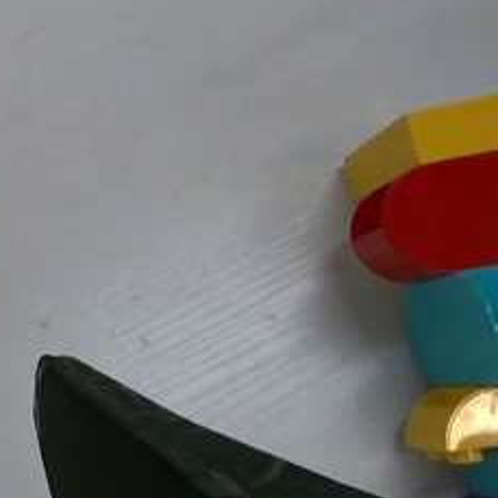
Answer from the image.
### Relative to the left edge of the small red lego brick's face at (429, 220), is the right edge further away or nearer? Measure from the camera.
further away

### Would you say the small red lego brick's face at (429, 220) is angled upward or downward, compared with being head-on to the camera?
up

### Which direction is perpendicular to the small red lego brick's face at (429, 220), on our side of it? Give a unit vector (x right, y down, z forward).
x=0.20, y=-0.18, z=-0.96

